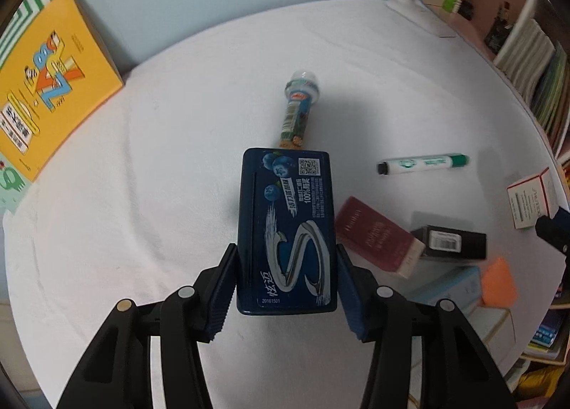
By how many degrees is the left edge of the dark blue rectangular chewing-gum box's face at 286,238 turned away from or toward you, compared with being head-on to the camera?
Toward me by 3 degrees

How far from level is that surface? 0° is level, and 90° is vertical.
6 degrees

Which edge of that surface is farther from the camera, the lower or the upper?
The upper edge

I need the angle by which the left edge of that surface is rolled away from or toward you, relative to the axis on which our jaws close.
Toward me by 2 degrees

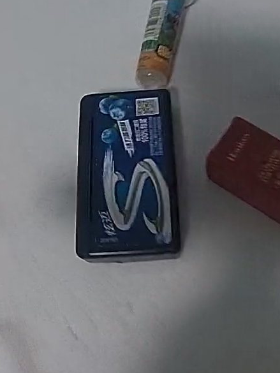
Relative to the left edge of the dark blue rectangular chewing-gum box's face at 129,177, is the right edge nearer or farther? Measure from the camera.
Nearer

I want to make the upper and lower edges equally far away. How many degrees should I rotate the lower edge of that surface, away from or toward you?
Turn it away from me by 21 degrees

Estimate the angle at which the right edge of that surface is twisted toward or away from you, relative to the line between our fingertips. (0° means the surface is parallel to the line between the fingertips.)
Toward me by 8 degrees

